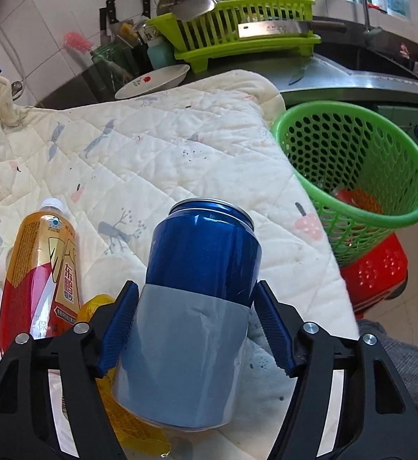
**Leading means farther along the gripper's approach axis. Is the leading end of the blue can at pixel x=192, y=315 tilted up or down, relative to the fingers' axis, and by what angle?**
50° up

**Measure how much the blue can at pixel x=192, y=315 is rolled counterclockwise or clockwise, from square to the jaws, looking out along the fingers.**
17° clockwise

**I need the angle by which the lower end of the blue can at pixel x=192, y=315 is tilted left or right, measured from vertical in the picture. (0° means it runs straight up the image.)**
14° left

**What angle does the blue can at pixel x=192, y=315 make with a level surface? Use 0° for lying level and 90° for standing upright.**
5°

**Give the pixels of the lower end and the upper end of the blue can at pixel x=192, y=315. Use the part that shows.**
x=162, y=426 and x=218, y=199

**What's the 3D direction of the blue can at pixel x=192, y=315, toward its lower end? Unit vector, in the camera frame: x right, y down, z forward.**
(-0.20, 0.89, -0.41)

